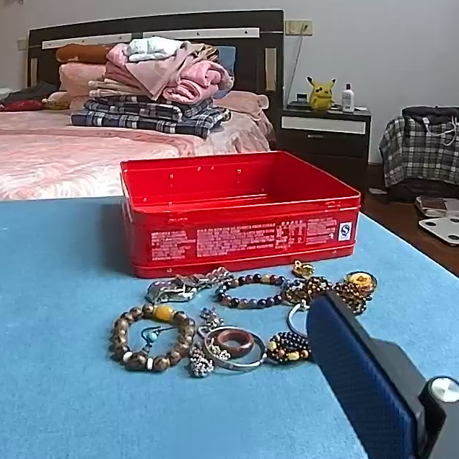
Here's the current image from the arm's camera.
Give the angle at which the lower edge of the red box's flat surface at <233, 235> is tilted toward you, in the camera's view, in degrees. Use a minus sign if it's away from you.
-22
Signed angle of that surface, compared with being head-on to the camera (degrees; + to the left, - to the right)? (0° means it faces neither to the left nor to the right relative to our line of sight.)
-18
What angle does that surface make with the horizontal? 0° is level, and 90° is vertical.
89°.
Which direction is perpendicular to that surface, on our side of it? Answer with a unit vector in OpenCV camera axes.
x=0.28, y=0.34, z=-0.90
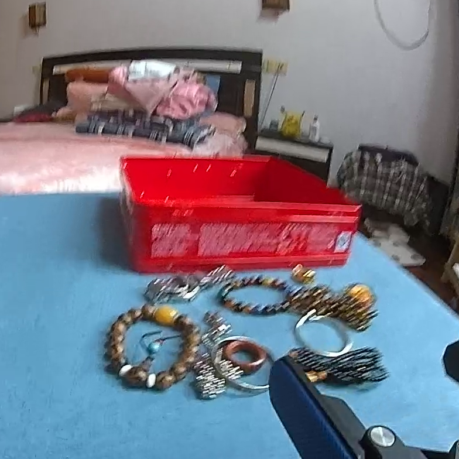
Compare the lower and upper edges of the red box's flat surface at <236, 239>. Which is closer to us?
Upper.
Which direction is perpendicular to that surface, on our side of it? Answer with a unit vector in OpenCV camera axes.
x=0.33, y=0.36, z=-0.87
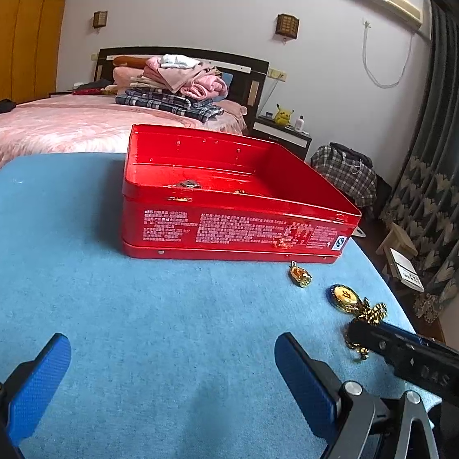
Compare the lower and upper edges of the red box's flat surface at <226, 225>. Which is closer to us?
Upper.
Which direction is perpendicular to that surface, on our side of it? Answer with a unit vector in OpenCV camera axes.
x=0.28, y=0.57, z=-0.77
